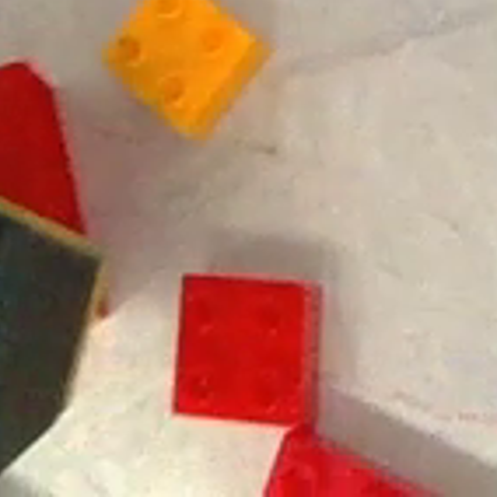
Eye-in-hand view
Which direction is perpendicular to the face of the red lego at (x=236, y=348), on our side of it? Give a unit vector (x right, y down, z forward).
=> (-0.23, -0.08, -0.97)
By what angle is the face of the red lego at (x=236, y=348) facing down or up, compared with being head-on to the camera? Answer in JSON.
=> {"direction": "up", "degrees": 1}
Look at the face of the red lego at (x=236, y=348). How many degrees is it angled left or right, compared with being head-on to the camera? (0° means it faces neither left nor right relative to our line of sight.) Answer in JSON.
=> {"direction": "left", "degrees": 14}
